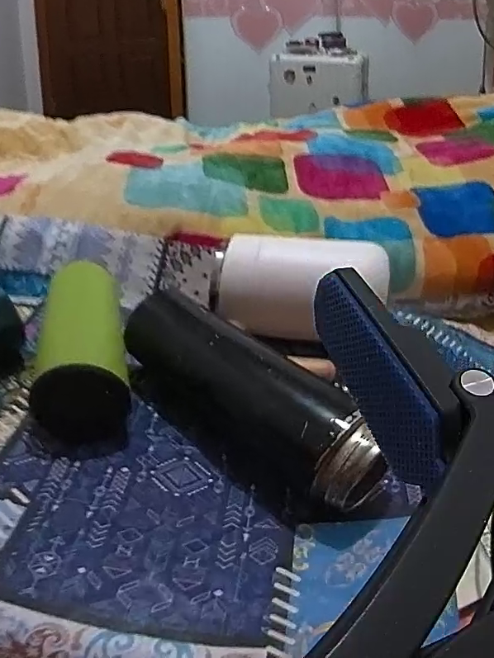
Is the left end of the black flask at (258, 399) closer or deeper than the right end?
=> Deeper
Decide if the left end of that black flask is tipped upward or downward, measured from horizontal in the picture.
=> Up
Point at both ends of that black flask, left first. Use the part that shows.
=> (139, 305) and (379, 484)
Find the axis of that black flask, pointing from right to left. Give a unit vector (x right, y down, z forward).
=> [-0.68, -0.46, 0.58]
